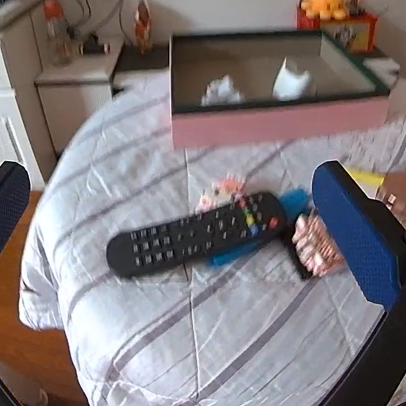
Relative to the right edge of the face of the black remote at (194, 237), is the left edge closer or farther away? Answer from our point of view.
Farther away.
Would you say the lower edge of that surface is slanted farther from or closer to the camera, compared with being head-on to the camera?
Closer.
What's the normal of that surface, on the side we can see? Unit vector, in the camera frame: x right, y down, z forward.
x=-0.12, y=-0.52, z=-0.84
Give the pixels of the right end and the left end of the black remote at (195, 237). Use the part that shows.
(282, 206) and (107, 260)
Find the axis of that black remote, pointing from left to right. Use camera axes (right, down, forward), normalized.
x=0.95, y=-0.31, z=0.05
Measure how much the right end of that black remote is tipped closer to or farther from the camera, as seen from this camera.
0 deg.
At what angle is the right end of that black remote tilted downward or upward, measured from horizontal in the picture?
Up by 17 deg.
